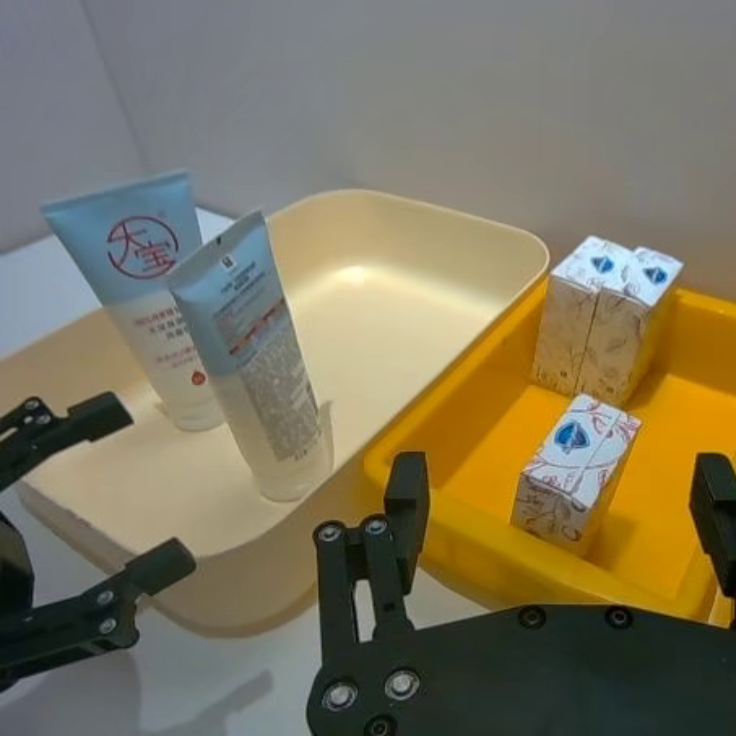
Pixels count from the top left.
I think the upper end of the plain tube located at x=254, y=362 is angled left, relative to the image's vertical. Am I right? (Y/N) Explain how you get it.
Ends: upper x=204, y=222; lower x=303, y=496
Result: Y
